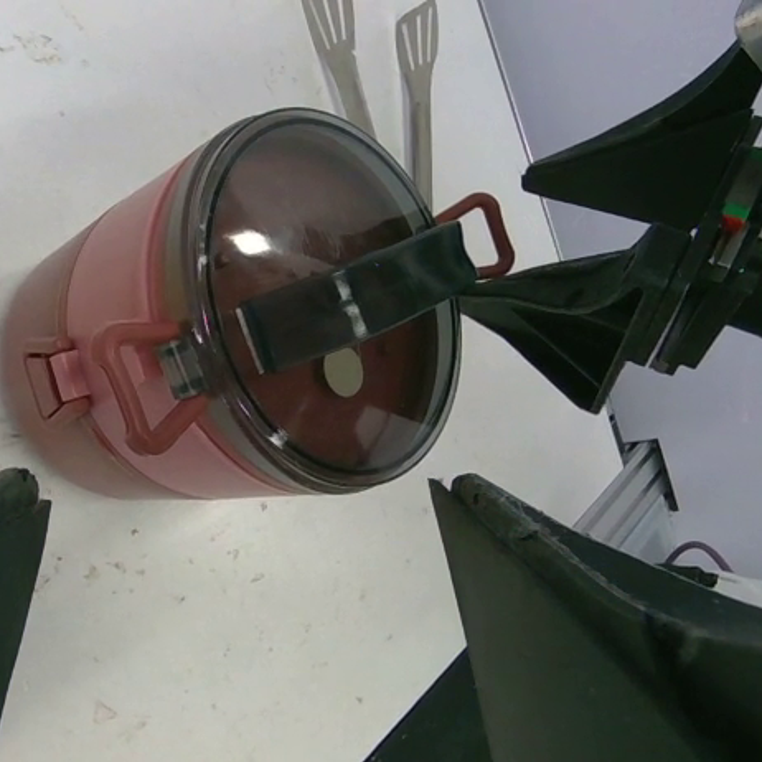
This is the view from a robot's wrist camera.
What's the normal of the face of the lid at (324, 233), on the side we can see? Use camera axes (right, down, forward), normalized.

(0.78, -0.13, -0.62)

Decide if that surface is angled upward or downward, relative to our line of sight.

up

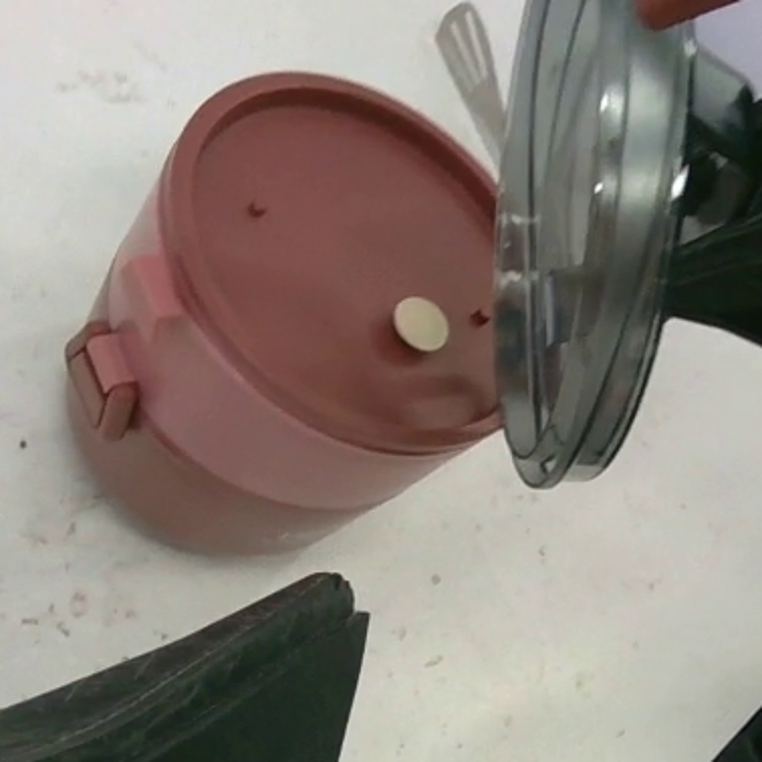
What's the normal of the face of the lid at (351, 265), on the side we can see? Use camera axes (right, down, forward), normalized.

(0.44, -0.42, -0.79)

